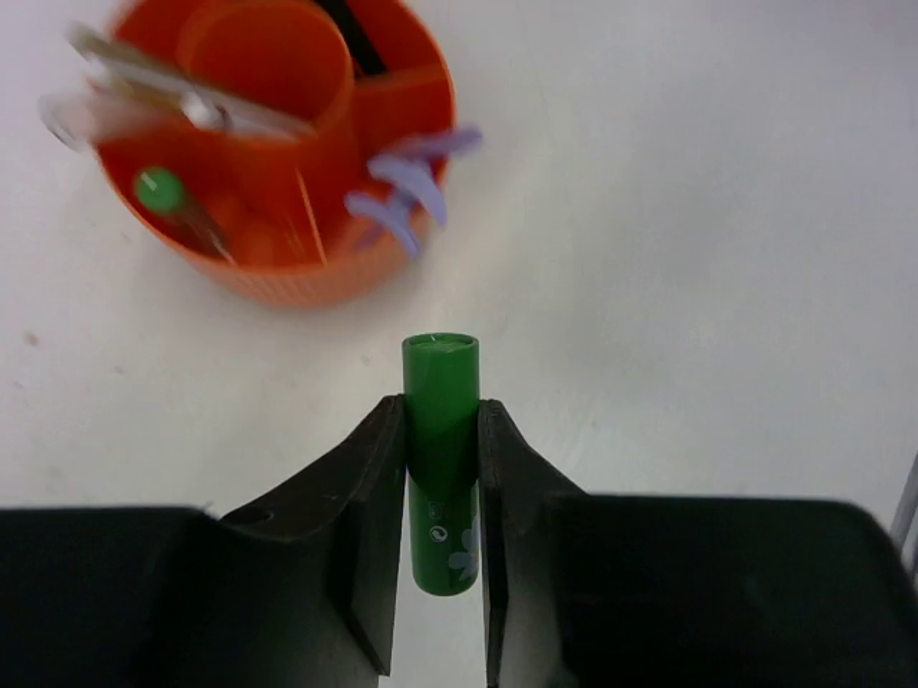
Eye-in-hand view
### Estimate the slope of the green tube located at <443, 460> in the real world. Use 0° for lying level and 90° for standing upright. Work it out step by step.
Ends: lower <445, 595>; upper <440, 334>
Axis, upper to lower (right, down, forward): [0.01, 0.98, 0.21]
Up: [0.14, -0.17, -0.97]
Result: 22°

